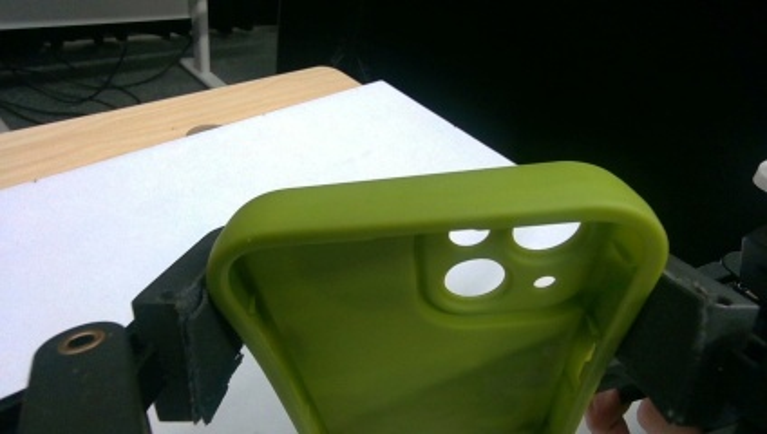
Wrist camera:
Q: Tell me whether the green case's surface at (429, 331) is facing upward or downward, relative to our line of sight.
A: Downward.
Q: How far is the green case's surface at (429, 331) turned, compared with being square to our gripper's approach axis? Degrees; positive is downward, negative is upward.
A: 15
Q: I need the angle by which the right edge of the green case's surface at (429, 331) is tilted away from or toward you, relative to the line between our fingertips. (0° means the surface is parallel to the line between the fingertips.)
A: Away from me by 2 degrees.
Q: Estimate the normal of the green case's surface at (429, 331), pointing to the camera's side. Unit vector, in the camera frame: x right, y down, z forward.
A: (0.04, 0.54, -0.84)
